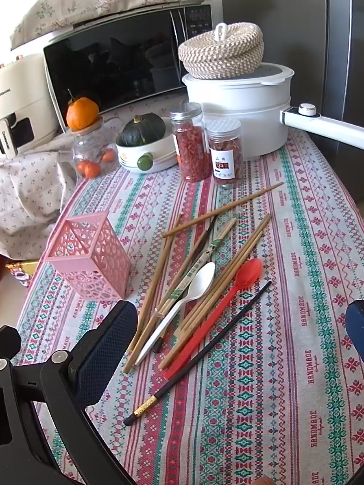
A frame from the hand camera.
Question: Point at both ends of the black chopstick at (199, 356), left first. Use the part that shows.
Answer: (124, 424) and (271, 281)

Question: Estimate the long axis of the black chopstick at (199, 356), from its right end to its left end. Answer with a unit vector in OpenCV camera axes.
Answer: (-0.75, 0.58, -0.33)

